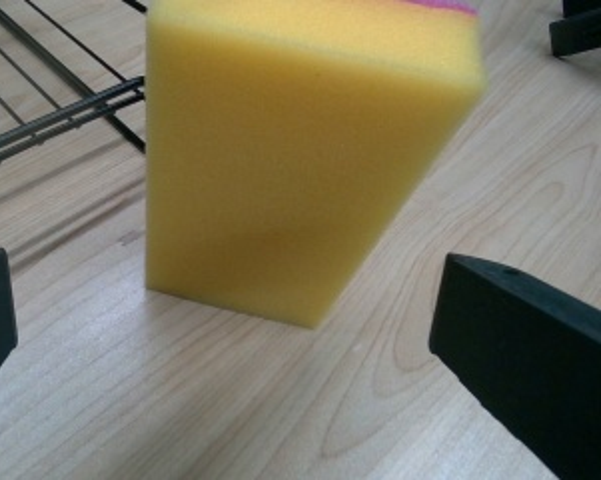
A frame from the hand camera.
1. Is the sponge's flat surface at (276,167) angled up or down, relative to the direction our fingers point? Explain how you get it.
Normal (right, down, forward): x=-0.05, y=0.78, z=-0.62
Fingers: x=-0.26, y=-0.30, z=0.92
Result: down
